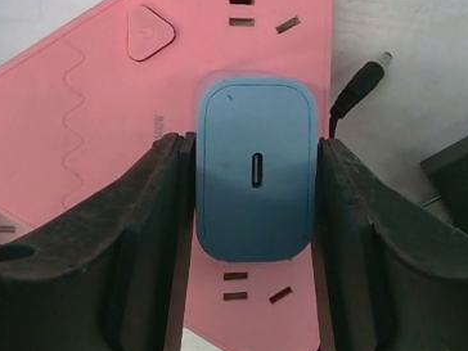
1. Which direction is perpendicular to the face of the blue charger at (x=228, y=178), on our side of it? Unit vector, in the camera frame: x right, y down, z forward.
(0.02, 0.20, -0.98)
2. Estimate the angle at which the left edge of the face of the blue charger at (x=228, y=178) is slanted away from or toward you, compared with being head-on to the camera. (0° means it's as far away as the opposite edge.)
0 degrees
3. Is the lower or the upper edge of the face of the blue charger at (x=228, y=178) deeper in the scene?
the lower edge
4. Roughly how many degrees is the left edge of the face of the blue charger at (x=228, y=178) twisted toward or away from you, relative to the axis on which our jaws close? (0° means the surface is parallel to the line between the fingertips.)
4 degrees toward me
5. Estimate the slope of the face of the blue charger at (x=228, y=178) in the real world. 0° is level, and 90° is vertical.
10 degrees
